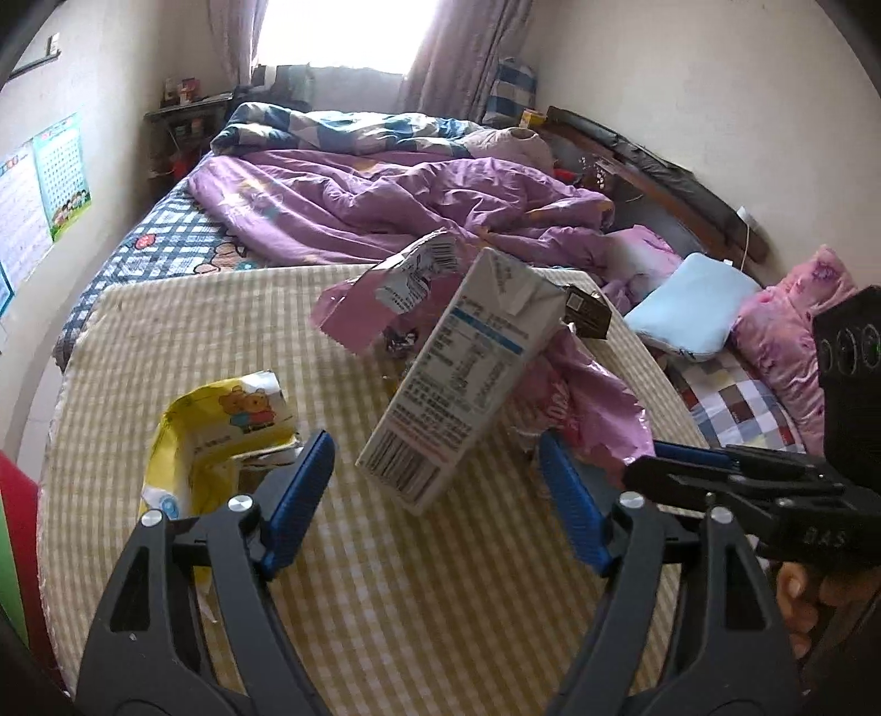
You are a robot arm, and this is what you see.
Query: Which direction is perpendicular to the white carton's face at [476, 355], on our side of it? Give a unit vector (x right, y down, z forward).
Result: (-0.26, 0.10, -0.96)
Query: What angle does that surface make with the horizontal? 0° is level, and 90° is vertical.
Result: 55 degrees
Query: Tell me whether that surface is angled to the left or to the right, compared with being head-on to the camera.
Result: Left
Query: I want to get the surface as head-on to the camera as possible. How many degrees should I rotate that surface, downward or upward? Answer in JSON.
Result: {"turn": "up", "degrees": 5}
